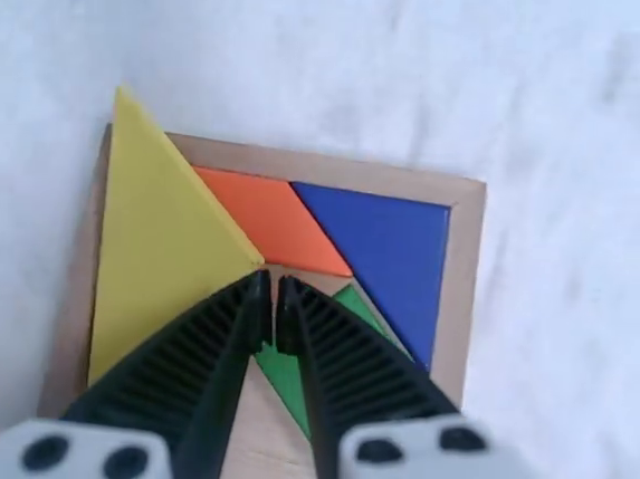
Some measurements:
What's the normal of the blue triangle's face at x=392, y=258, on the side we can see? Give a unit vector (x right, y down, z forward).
[0.03, -0.05, -1.00]
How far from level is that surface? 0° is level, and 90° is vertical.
1 deg
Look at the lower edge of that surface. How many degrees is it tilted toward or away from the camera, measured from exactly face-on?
1 deg toward
